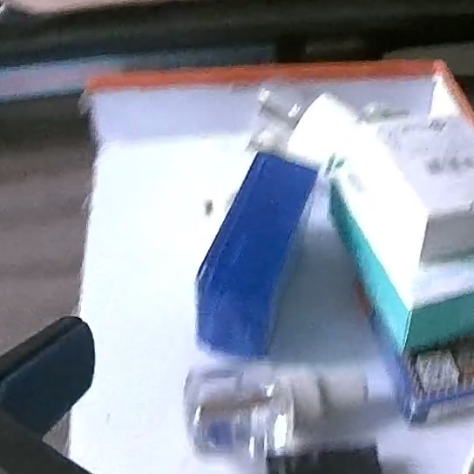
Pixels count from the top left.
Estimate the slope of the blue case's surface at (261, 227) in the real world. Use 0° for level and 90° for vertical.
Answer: 11 degrees
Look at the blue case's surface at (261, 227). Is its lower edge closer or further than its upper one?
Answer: Closer
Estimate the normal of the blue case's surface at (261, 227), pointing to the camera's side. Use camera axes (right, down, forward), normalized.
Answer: [0.12, -0.61, -0.78]
